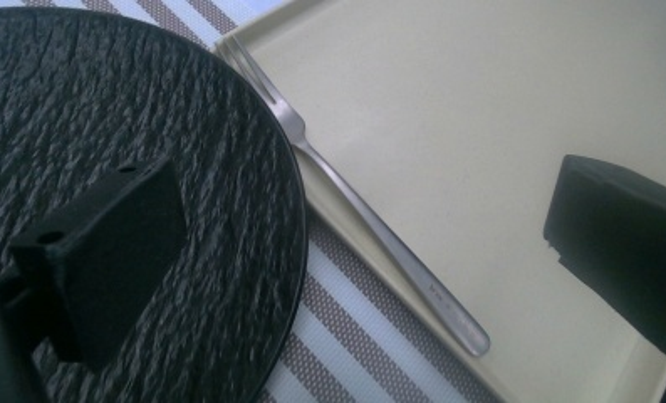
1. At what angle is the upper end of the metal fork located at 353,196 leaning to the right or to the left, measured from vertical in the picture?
40 degrees left
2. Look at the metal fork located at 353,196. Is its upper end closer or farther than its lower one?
Farther
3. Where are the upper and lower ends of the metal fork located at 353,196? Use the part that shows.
222,42 and 484,353
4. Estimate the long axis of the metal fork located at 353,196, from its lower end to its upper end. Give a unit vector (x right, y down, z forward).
x=-0.62, y=-0.76, z=0.21
